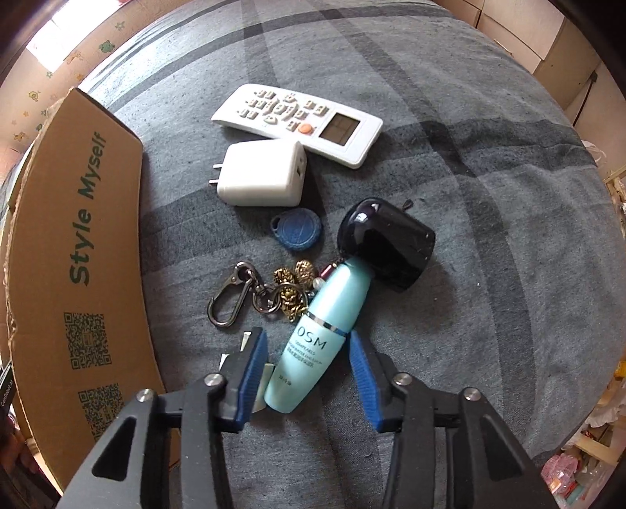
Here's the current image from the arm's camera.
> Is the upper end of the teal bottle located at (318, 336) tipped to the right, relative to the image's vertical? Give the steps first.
Ends: upper (359, 260); lower (274, 410)
Result: Yes
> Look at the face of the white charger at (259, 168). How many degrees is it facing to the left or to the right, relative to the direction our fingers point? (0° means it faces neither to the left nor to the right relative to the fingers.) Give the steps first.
Normal (right, down, forward): [-0.17, -0.16, -0.97]
Fingers: [-0.02, -0.19, 0.98]
Result: 12° left
